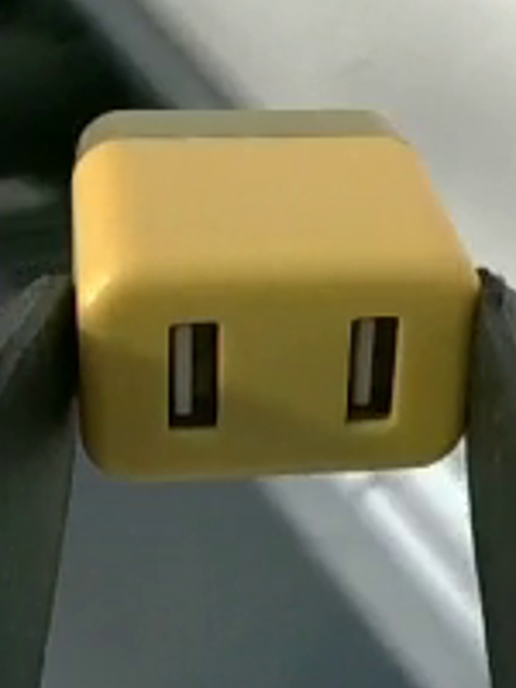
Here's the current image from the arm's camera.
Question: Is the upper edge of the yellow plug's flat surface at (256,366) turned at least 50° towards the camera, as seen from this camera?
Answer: No.

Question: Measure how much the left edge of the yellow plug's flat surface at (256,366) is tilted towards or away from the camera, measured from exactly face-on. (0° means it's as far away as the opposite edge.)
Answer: Towards by 8°.

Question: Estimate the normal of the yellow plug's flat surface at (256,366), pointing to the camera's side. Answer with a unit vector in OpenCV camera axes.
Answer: (0.11, 0.51, -0.85)

